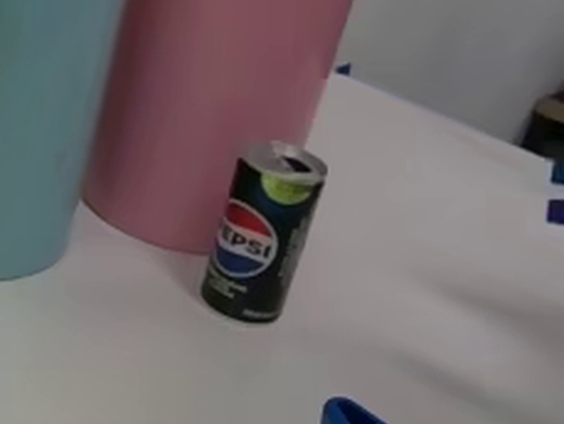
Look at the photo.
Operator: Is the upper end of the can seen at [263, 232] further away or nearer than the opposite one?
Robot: nearer
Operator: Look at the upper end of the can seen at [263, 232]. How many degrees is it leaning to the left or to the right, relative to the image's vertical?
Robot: to the right by 18°
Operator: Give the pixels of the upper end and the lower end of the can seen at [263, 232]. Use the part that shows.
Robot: [291, 144] and [235, 318]
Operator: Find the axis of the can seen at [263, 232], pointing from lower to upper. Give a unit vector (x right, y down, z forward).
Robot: [0.28, -0.89, -0.37]
